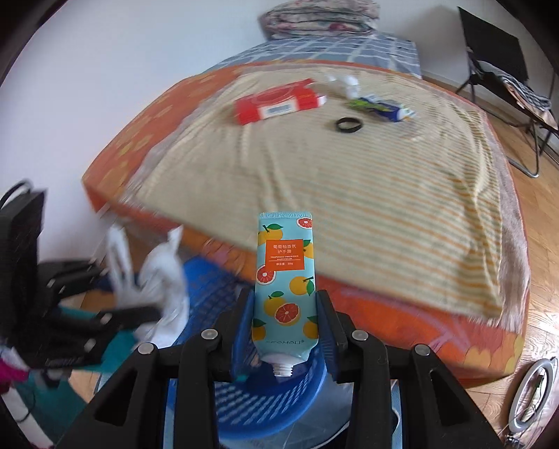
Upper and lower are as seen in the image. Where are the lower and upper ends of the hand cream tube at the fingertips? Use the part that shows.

282,377 and 286,210

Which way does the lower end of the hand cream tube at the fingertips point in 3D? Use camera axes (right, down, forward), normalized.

[-0.03, 0.82, -0.57]

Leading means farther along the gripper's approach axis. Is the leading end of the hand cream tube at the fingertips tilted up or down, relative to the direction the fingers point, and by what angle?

Up by 44 deg.

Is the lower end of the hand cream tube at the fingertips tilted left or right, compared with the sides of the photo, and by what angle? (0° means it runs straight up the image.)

Left by 1 deg.

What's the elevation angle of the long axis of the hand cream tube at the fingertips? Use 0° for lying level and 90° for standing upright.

5 deg.

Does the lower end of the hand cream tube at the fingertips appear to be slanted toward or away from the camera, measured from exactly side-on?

Toward.

